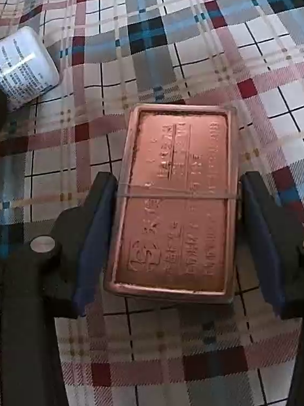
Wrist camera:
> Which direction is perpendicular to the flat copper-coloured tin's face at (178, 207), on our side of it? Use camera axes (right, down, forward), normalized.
x=-0.16, y=-0.27, z=-0.95
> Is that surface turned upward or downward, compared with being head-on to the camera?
Up.
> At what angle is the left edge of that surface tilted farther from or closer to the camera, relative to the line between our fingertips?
Farther by 6 degrees.
